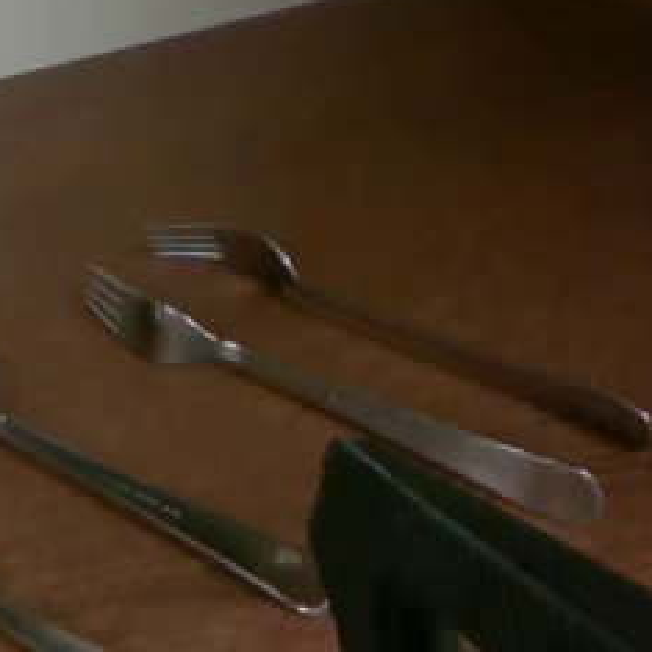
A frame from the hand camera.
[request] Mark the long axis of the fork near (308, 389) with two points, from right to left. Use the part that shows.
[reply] (602, 505) and (80, 299)
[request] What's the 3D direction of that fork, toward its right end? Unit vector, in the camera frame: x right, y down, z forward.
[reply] (0.91, 0.30, -0.29)
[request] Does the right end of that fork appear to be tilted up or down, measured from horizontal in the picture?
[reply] down
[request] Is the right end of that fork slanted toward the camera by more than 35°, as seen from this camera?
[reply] no
